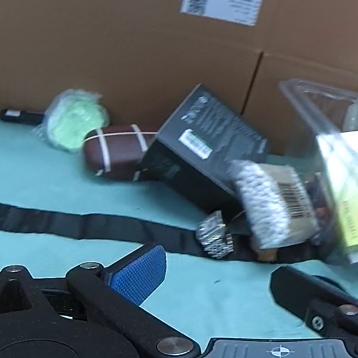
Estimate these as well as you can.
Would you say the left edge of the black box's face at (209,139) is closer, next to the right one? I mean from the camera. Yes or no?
yes
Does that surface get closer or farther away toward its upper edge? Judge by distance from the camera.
farther away
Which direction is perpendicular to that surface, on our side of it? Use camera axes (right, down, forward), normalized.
[0.43, -0.49, -0.75]
